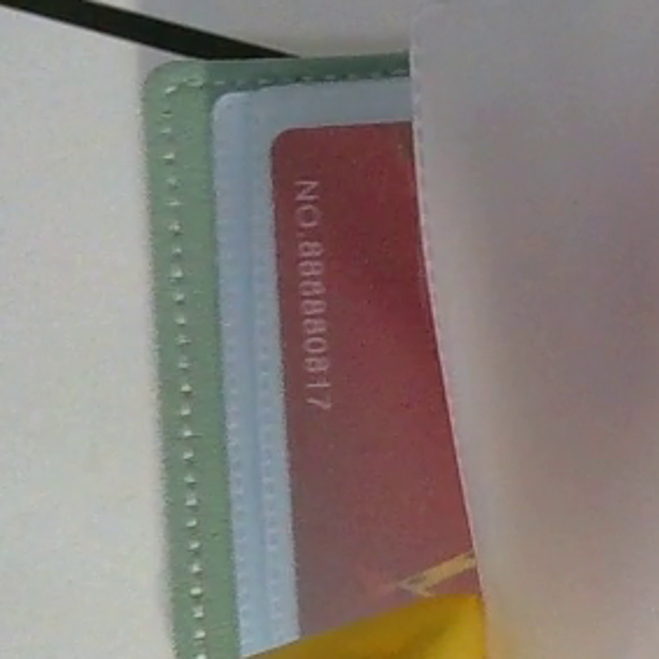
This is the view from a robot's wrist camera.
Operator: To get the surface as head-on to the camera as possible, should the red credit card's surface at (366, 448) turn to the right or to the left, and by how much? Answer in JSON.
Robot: {"turn": "right", "degrees": 31}
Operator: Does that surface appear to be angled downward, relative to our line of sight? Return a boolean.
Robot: true
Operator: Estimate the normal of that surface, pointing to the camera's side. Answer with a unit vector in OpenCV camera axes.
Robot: x=-0.53, y=0.13, z=-0.84
